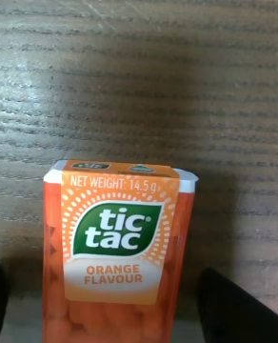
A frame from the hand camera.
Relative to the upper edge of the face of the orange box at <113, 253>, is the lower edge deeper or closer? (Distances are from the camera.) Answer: deeper
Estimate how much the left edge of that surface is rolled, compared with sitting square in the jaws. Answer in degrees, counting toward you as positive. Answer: 4
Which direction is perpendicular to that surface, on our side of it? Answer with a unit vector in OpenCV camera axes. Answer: x=0.13, y=0.19, z=-0.97
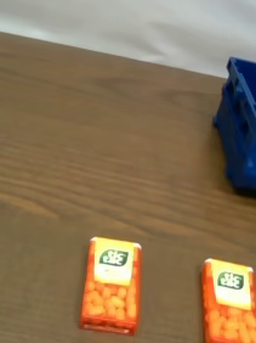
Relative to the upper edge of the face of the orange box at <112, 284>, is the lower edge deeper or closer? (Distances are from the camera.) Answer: closer
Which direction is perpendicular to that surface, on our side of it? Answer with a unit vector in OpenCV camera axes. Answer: x=0.16, y=-0.71, z=-0.69
